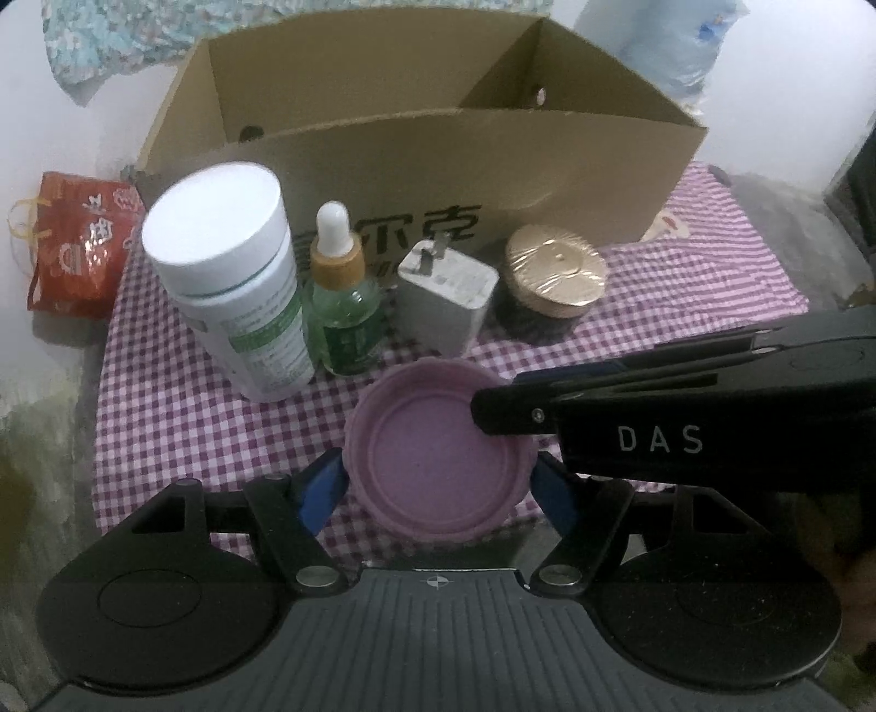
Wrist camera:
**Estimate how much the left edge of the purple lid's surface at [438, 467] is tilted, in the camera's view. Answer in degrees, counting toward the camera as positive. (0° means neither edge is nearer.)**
-6

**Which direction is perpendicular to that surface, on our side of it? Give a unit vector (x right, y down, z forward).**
(-0.10, -0.38, -0.92)

